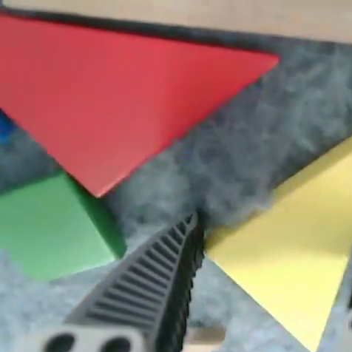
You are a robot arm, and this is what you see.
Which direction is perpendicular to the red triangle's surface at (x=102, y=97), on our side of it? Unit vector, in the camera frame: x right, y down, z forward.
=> [-0.19, 0.42, -0.89]
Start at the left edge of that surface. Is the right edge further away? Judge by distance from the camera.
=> no
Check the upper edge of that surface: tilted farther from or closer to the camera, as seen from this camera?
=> closer to the camera
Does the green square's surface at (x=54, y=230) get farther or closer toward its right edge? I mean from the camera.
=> closer
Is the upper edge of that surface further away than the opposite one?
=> no
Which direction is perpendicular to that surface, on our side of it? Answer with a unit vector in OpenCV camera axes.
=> [-0.20, 0.44, -0.88]
